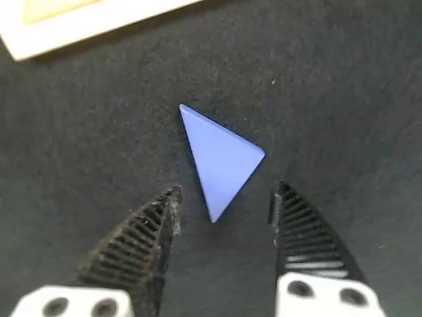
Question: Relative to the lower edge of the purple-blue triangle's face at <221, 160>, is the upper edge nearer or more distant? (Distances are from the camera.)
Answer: Nearer

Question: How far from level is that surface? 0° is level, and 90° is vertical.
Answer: 1 degree

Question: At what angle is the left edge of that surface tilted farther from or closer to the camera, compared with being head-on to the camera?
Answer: 9 degrees closer to the camera

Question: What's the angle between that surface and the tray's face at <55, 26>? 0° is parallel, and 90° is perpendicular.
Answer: 2 degrees

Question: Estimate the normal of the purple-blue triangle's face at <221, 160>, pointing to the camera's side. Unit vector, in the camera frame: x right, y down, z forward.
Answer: [0.11, 0.44, -0.89]

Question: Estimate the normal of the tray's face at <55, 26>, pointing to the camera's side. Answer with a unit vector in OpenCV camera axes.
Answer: [0.12, 0.40, -0.91]

